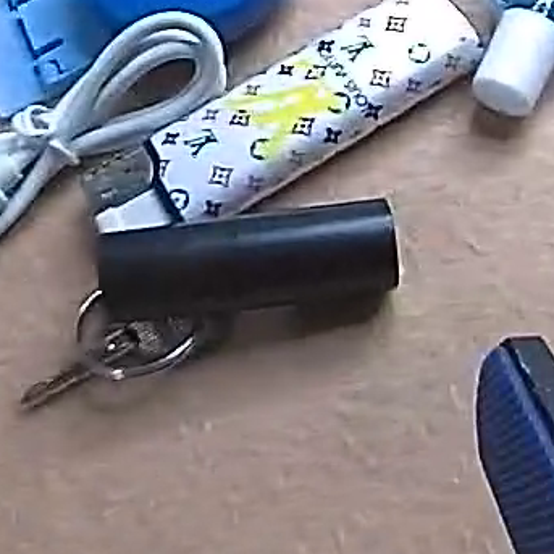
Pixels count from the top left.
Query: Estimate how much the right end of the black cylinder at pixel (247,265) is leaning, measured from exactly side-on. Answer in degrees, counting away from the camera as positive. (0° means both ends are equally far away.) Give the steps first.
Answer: Ends: right (397,244); left (97,283)
Axis, left to right (right, down, forward): (0.99, -0.13, -0.01)
Result: -2
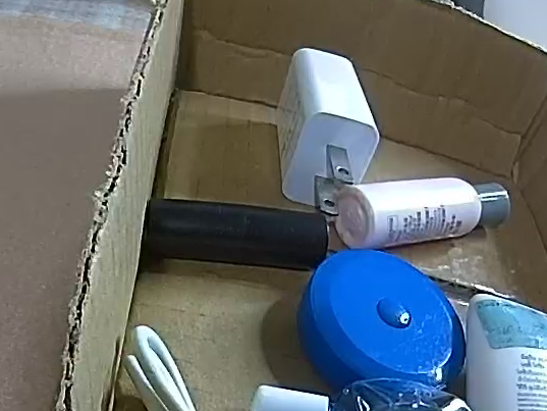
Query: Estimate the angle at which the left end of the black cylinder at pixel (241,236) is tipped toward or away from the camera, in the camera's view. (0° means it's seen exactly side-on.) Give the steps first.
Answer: Ends: left (143,227); right (338,247)
Axis, right to left (right, down, forward): (-0.96, -0.10, -0.27)
Result: toward by 13 degrees
